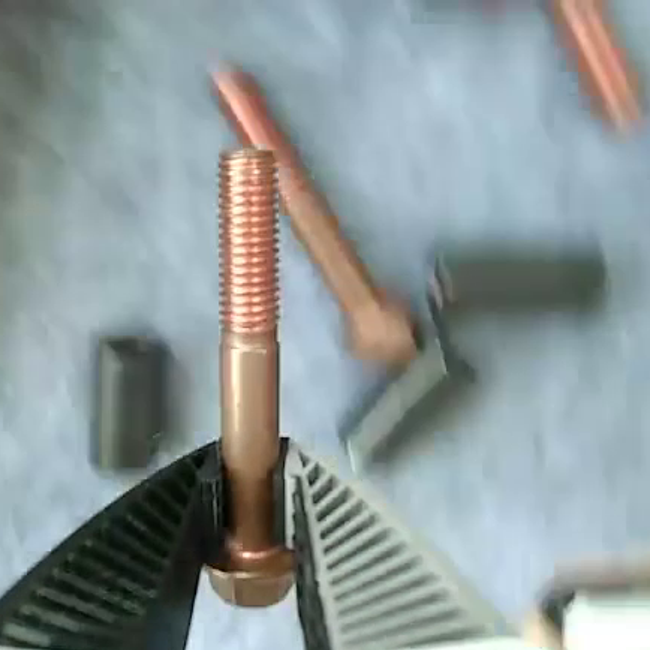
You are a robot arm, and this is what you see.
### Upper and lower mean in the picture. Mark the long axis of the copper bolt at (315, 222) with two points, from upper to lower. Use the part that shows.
(224, 65) and (400, 367)

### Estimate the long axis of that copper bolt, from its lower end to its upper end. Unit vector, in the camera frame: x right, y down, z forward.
[-0.51, -0.84, -0.18]

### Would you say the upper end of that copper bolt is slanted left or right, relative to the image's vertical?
Left.

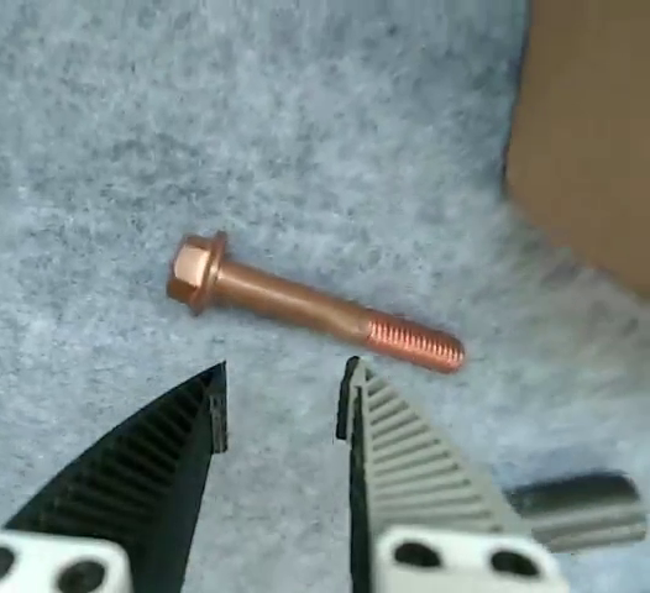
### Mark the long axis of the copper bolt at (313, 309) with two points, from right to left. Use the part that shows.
(464, 360) and (171, 262)

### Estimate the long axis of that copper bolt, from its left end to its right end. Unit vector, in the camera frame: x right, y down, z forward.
[0.92, 0.31, 0.25]

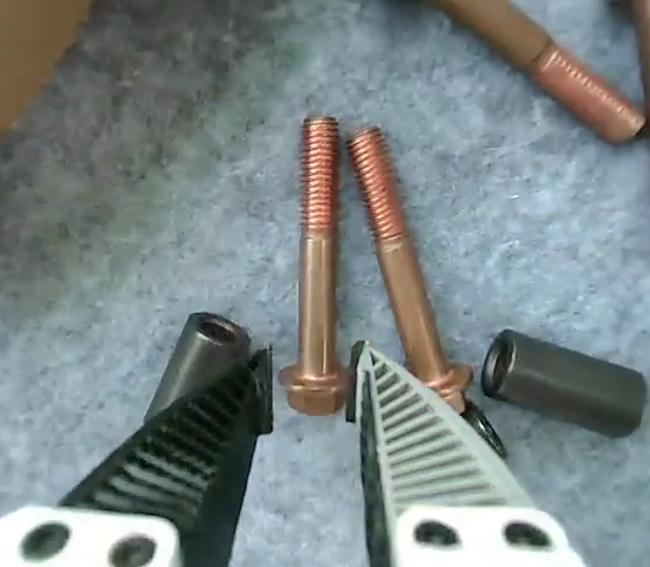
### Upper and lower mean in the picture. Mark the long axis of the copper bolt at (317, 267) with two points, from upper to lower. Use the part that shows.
(320, 117) and (315, 415)

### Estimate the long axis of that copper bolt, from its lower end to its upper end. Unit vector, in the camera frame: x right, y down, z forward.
[0.02, -0.99, -0.13]

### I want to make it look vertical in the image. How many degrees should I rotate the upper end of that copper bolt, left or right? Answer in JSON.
{"turn": "left", "degrees": 1}

